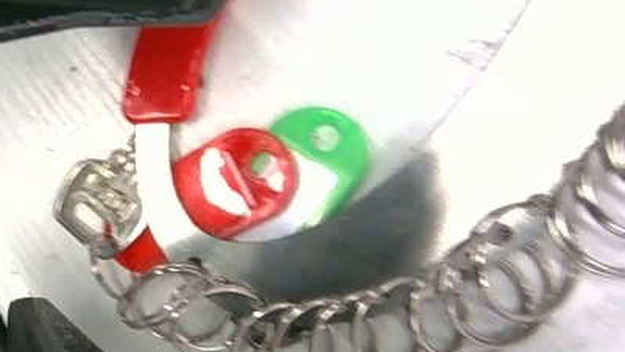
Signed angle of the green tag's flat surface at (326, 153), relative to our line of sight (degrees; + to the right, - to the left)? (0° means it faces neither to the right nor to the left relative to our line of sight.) -3
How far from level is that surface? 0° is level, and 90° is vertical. 0°.
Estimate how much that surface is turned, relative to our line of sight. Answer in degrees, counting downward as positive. 2
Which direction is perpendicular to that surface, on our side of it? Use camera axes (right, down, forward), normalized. x=-0.07, y=0.06, z=-1.00
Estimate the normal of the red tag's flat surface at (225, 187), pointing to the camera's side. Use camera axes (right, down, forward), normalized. x=-0.11, y=0.00, z=-0.99
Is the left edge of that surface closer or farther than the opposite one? Farther.
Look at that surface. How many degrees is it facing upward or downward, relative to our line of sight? 1° down.
